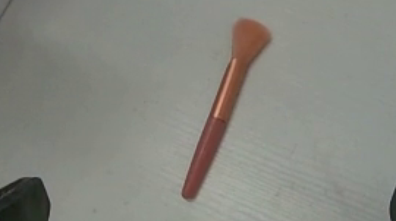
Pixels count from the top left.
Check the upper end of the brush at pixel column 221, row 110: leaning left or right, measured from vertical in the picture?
Right

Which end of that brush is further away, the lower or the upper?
Upper

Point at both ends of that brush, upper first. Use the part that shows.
column 256, row 21 and column 186, row 199

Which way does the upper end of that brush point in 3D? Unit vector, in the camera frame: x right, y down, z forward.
x=0.36, y=-0.90, z=0.23

